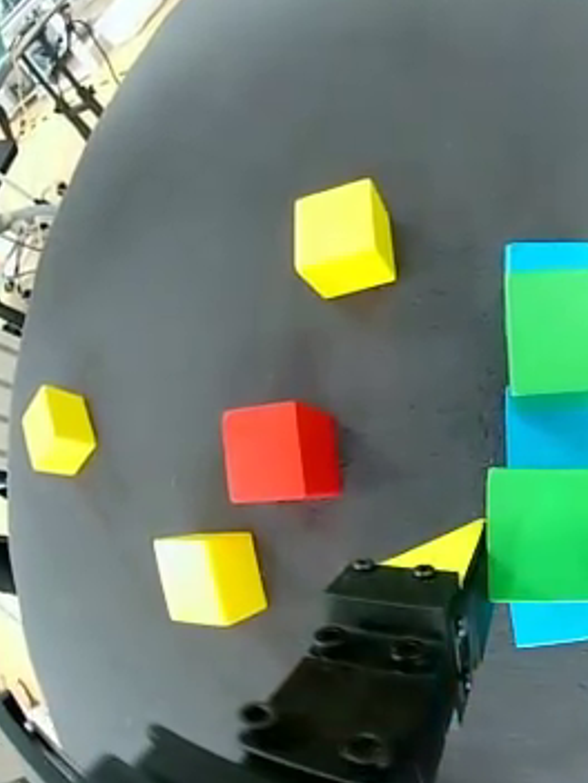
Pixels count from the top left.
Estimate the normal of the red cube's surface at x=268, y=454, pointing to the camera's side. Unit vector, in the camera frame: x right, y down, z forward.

[-0.44, -0.18, -0.88]

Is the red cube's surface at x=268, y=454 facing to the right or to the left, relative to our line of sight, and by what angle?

30° to the left.

